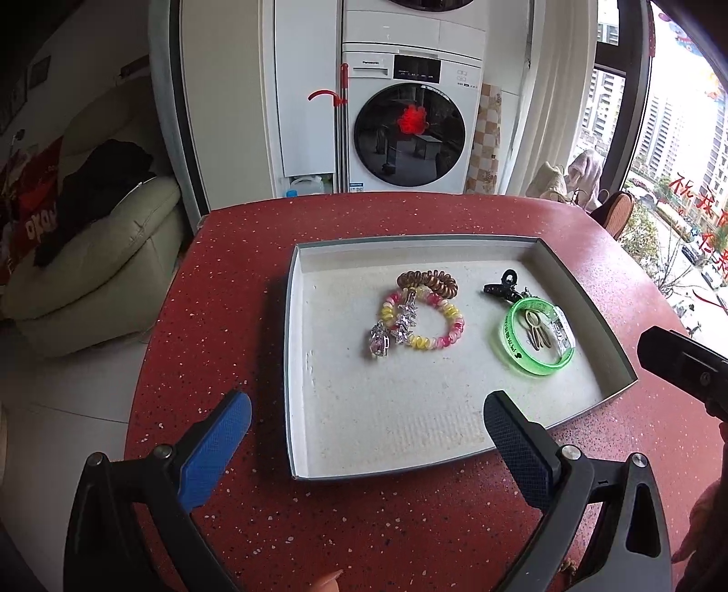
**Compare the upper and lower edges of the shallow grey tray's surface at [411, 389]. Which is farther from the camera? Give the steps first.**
Normal (right, down, forward): [0.00, -0.70, -0.71]
Result: The upper edge.

